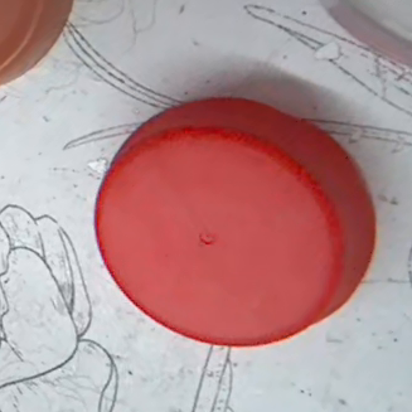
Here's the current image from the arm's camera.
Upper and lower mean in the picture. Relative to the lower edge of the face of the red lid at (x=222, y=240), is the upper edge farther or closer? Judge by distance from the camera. closer
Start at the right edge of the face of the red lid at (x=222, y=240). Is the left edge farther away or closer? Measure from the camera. farther away
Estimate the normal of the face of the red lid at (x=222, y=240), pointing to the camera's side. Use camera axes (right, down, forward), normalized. x=-0.17, y=0.22, z=-0.96
